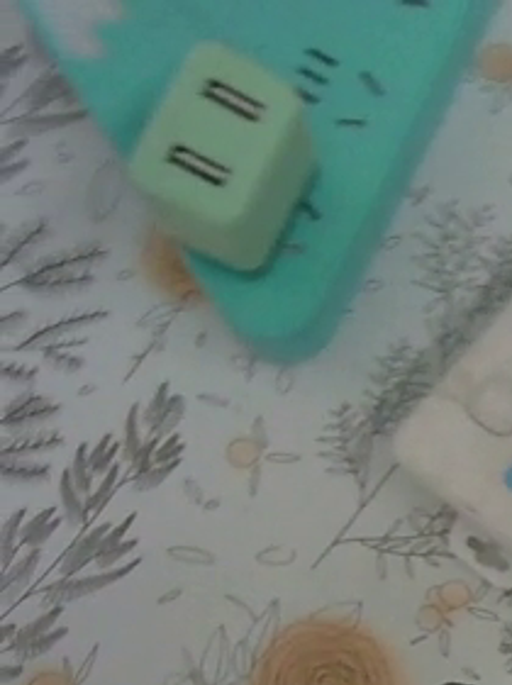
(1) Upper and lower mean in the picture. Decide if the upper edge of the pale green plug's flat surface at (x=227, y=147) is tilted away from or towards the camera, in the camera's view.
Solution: Away from the camera
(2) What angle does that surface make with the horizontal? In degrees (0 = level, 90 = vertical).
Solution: 11 deg
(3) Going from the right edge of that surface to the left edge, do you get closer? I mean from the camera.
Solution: No
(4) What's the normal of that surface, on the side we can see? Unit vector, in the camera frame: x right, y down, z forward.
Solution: x=-0.16, y=-0.21, z=-0.96
